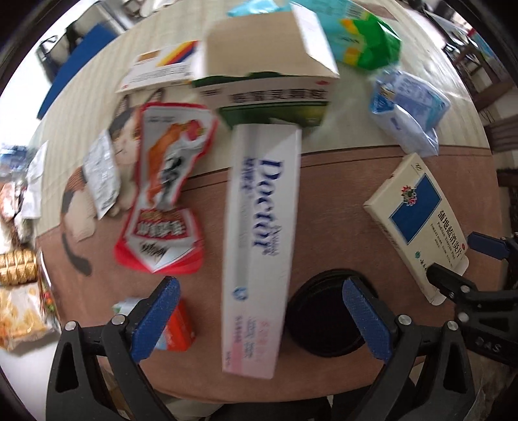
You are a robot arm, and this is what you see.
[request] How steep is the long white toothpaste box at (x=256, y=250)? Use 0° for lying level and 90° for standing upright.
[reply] 1 degree.
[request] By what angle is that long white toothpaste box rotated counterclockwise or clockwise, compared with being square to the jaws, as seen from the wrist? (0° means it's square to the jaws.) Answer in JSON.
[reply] {"direction": "clockwise", "degrees": 4}
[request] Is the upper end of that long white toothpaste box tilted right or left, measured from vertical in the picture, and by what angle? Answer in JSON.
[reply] {"direction": "right", "degrees": 4}
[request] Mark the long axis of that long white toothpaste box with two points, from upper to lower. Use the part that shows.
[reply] (x=266, y=122) and (x=248, y=377)
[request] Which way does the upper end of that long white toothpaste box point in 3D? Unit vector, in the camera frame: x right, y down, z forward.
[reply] (0.07, -1.00, 0.00)
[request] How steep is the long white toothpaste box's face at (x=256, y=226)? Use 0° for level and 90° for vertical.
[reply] 2 degrees.
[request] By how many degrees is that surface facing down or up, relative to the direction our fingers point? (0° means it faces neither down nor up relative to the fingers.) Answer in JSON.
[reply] {"direction": "up", "degrees": 14}
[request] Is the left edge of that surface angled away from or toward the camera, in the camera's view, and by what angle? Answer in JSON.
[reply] {"direction": "away", "degrees": 7}
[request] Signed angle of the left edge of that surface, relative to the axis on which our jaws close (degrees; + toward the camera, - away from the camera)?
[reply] -7
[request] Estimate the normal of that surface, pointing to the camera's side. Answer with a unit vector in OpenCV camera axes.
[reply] (-0.11, -0.02, -0.99)
